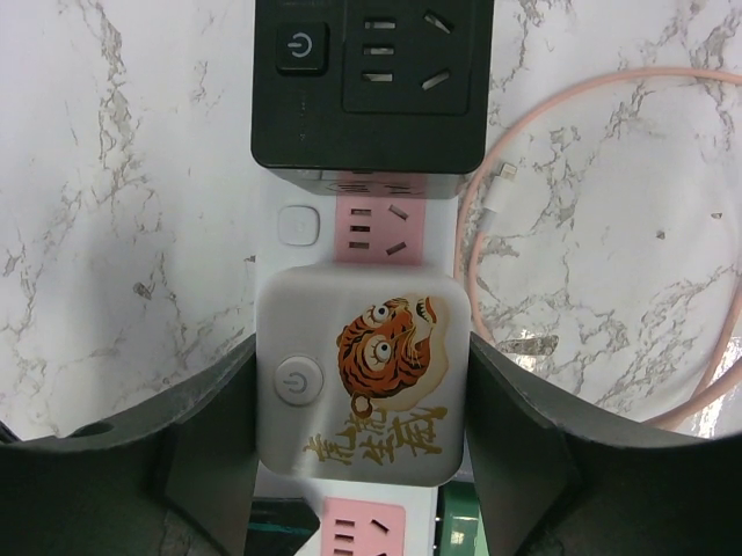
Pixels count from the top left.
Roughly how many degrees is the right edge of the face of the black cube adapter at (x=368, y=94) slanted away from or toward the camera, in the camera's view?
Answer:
toward the camera by 5°
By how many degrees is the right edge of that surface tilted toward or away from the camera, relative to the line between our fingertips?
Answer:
toward the camera by 4°
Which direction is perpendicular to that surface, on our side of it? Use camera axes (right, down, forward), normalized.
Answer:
(-0.07, 0.08, -0.99)
